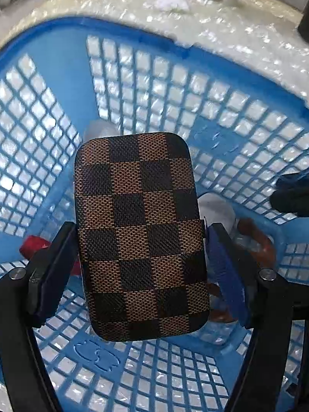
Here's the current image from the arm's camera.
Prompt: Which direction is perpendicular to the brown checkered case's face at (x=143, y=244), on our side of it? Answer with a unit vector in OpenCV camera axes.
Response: [0.02, -0.12, -0.99]

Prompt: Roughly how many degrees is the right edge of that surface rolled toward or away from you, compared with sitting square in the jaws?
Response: 2° toward.

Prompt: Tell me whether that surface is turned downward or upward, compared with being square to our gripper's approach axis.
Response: Up.

